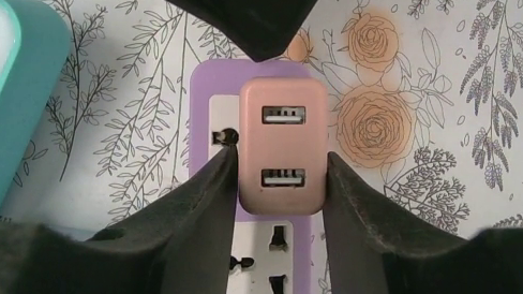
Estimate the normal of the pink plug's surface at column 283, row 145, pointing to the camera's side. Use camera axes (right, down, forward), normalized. (-0.08, 0.12, -0.99)
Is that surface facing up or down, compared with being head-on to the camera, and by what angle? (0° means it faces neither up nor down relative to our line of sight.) 7° down
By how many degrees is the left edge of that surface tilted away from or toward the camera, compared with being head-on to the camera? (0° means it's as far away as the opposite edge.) 2° away
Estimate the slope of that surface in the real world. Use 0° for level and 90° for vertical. 11°
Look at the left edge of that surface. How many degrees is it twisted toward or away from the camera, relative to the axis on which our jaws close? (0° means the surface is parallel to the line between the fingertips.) 2° away
